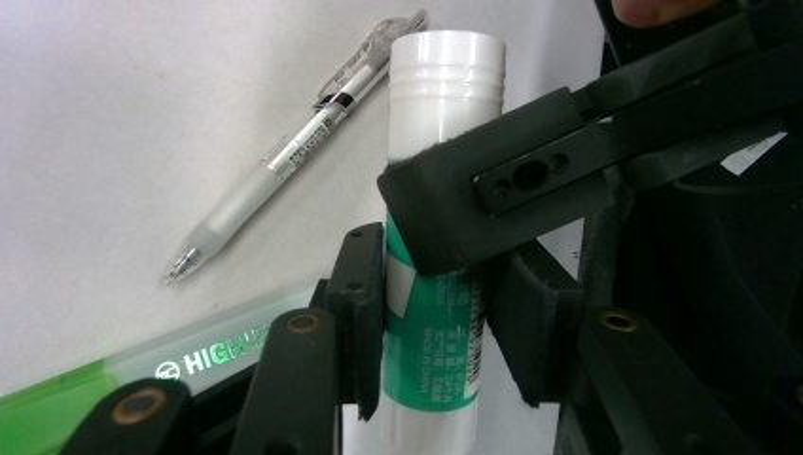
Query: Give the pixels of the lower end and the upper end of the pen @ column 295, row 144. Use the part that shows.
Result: column 170, row 284 and column 420, row 7
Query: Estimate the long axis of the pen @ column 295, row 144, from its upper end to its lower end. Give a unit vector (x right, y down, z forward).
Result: x=-0.59, y=0.77, z=-0.23
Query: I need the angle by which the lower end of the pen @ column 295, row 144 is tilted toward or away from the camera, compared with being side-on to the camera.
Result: 16° toward
